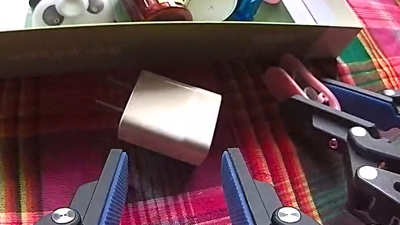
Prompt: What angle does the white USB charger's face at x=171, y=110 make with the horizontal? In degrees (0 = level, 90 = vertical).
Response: 2°

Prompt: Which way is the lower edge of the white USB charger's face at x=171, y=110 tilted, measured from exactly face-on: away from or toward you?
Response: toward me

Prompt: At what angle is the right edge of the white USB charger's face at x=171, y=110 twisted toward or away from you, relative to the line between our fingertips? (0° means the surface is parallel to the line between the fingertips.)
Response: away from me by 8°

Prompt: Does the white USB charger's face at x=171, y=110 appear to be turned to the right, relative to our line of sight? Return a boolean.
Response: true

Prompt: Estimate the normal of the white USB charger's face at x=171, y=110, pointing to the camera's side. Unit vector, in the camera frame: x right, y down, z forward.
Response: x=0.23, y=-0.48, z=-0.85

